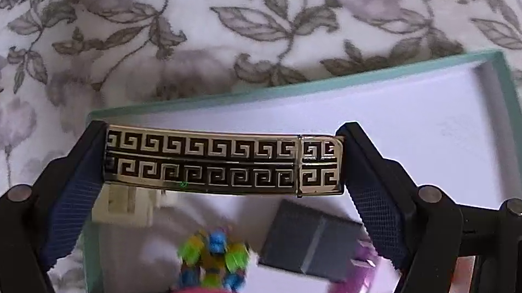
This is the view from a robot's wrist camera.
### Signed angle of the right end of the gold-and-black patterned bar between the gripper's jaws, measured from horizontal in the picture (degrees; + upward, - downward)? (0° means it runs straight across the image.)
-3

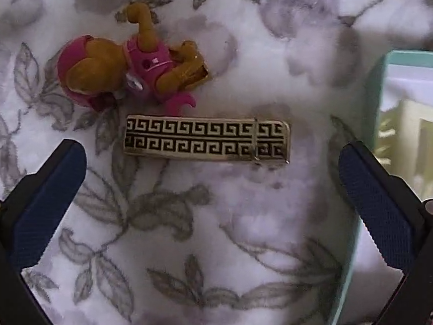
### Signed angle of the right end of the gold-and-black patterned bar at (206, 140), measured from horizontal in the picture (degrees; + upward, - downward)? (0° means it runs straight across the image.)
-3

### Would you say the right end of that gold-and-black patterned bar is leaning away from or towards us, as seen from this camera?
towards

